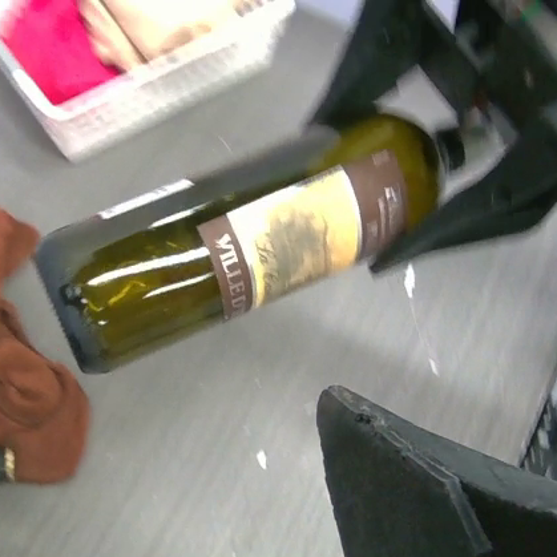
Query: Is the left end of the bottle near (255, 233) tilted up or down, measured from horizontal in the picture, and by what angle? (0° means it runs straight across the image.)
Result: 25° down
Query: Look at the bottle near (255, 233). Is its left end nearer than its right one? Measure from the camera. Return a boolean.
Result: True
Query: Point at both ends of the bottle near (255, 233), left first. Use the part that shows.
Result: (60, 323) and (485, 127)
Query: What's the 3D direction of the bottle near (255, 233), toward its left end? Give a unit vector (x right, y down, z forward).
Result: [-0.85, 0.41, -0.35]
